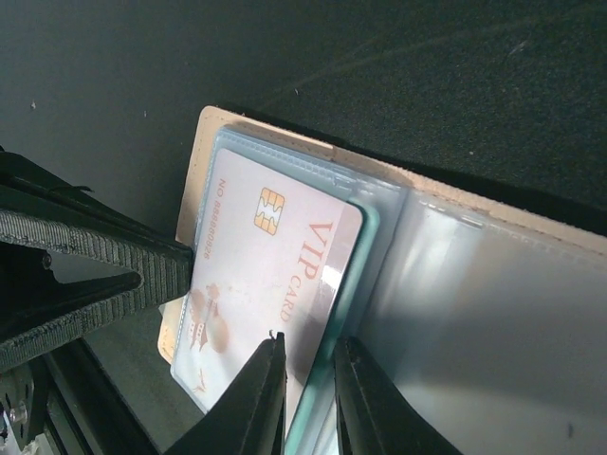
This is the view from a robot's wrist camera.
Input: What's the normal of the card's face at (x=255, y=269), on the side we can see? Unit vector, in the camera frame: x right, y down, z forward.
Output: (-0.60, 0.06, -0.80)
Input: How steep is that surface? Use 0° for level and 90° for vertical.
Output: 2 deg.
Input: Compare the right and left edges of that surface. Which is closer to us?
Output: Right.
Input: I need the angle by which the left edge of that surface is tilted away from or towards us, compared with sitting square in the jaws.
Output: Away by 36 deg.
